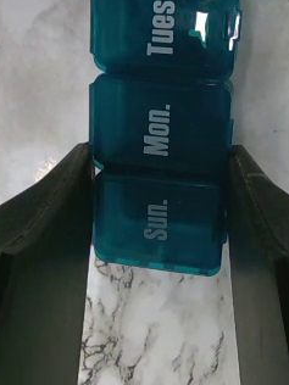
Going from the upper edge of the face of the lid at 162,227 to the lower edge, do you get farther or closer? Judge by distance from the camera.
farther
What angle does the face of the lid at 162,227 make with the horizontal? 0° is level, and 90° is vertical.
1 degree
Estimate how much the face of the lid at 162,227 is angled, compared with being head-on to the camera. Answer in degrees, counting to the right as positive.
-13
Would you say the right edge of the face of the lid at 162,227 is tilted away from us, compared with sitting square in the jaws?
no
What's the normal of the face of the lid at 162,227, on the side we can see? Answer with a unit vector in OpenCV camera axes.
[-0.24, 0.38, -0.89]
